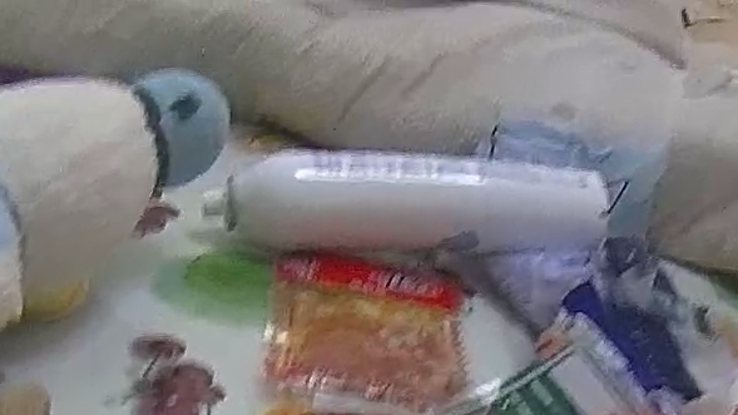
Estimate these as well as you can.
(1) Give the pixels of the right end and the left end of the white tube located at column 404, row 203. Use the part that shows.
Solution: column 607, row 219 and column 202, row 205
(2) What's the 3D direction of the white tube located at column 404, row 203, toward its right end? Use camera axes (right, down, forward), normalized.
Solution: (0.98, 0.04, 0.20)
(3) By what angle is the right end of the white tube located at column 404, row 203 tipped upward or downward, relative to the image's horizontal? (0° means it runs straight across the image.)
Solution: down by 2°
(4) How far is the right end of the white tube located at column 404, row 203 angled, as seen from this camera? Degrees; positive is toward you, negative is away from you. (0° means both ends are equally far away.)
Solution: -14
